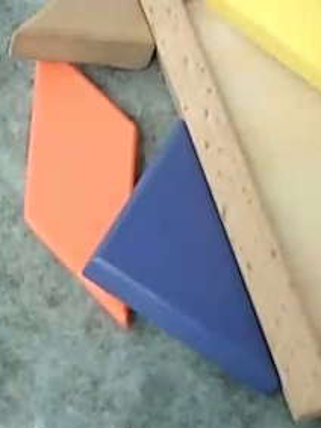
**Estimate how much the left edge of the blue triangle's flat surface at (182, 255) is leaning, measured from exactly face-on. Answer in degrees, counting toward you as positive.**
0

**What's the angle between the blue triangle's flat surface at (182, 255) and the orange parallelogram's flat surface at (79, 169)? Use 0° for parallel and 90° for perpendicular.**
4 deg

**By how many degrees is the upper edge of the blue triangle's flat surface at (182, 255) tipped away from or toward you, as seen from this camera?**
away by 18 deg

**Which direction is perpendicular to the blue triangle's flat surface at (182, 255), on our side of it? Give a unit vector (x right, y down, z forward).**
[-0.02, -0.37, -0.93]

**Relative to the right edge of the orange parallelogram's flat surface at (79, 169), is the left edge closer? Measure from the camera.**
no

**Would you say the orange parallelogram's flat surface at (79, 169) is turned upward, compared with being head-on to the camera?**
yes

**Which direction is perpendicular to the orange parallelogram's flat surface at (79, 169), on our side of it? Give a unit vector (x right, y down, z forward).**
[-0.08, -0.38, -0.92]

